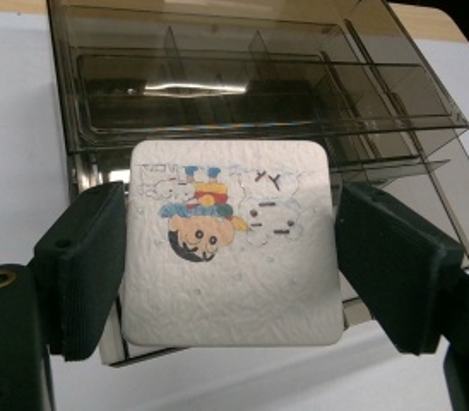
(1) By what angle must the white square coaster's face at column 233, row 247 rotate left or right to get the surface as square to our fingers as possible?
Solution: Turn it left by 2 degrees.
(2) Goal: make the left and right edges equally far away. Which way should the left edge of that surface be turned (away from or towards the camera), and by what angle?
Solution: Turn it away from the camera by 6 degrees.
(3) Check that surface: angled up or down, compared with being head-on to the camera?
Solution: Up.
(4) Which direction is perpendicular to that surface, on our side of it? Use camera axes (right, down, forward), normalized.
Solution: [0.10, -0.28, -0.95]
